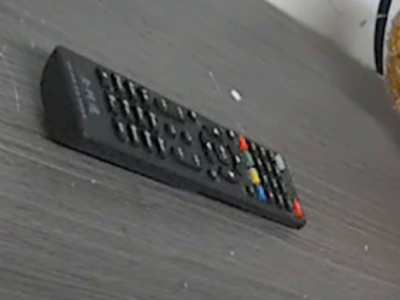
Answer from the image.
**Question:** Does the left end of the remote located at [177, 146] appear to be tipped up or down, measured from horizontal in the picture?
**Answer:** Up.

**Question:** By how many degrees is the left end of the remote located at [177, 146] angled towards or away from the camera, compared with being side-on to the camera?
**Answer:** Towards by 47°.

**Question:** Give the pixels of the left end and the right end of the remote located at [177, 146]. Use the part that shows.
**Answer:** [39, 85] and [310, 206]

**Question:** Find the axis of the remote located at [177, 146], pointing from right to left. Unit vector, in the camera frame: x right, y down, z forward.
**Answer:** x=-0.63, y=-0.26, z=-0.73

